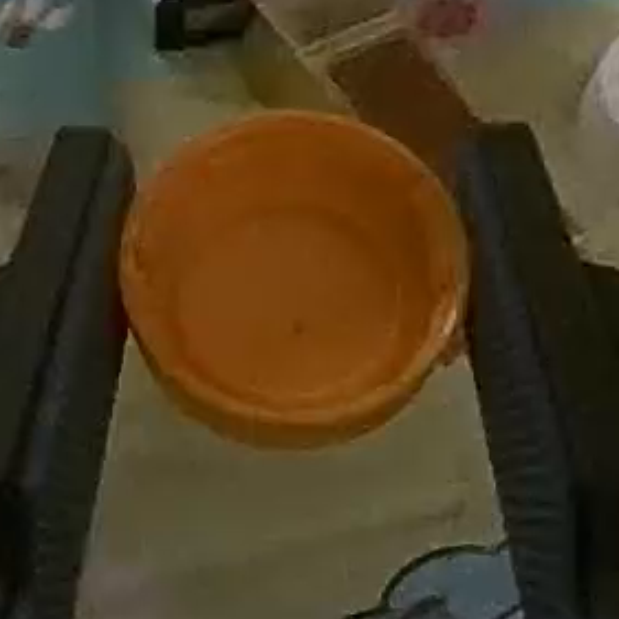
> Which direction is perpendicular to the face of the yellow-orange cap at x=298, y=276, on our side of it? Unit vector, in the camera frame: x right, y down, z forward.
x=0.05, y=-0.21, z=-0.98
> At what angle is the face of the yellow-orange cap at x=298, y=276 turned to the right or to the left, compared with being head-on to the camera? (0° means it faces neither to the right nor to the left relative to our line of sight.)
to the right by 2°
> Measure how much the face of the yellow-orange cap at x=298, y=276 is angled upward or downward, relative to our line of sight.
upward by 13°
